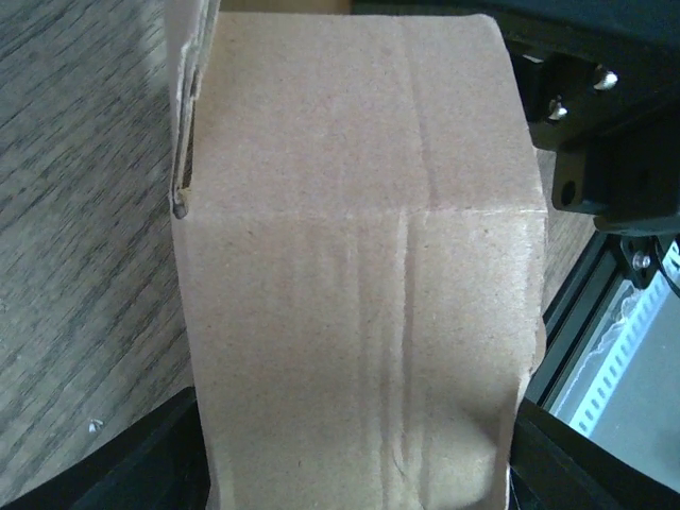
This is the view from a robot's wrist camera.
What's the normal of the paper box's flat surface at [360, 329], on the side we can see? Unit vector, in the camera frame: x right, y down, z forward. x=0.05, y=0.29, z=-0.95
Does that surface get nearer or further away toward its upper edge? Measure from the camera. Nearer
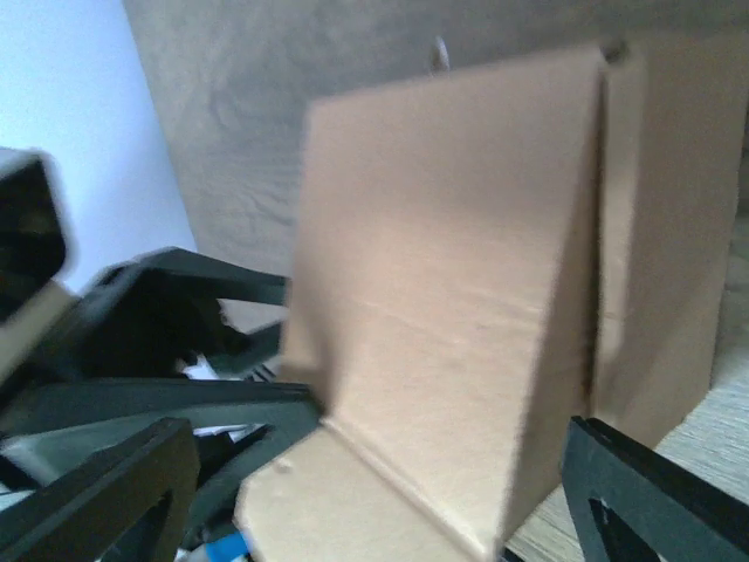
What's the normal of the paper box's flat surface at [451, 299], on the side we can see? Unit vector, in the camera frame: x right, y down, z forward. x=-0.79, y=0.00, z=-0.62
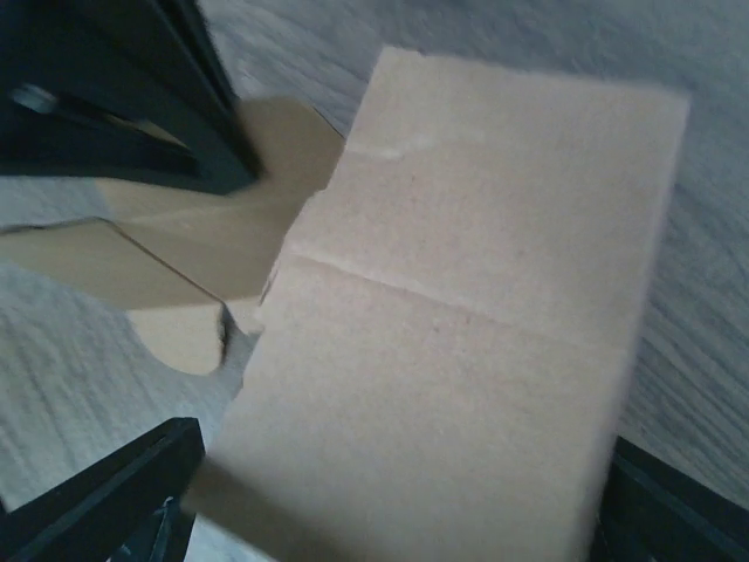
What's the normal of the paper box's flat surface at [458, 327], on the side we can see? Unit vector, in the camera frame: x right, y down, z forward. x=-0.17, y=-0.25, z=-0.95
